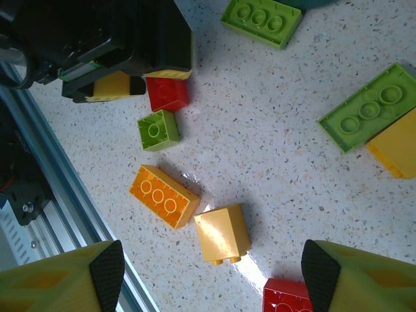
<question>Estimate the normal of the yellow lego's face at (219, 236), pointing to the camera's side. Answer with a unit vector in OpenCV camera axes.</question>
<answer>x=-0.42, y=-0.06, z=-0.90</answer>
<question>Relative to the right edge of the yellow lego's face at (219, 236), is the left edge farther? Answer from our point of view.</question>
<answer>Yes</answer>
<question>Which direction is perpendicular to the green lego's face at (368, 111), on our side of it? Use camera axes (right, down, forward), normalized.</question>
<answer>x=-0.42, y=-0.06, z=-0.91</answer>
